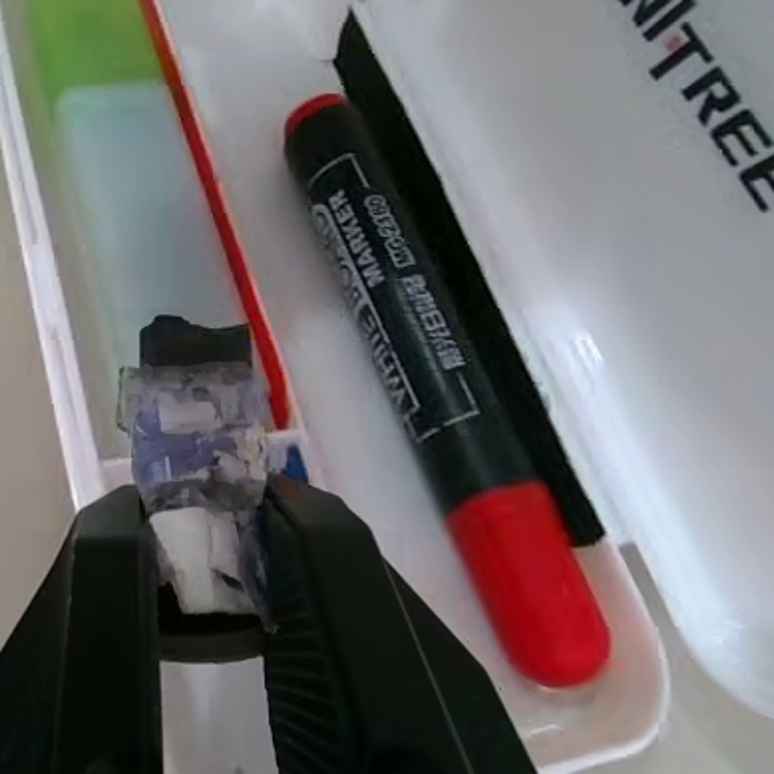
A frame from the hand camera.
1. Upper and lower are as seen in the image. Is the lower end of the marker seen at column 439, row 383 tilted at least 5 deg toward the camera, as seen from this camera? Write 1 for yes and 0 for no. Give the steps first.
Ends: lower column 578, row 684; upper column 307, row 102
Axis, upper to lower (right, down, forward): (0.38, 0.88, -0.27)
Result: 1
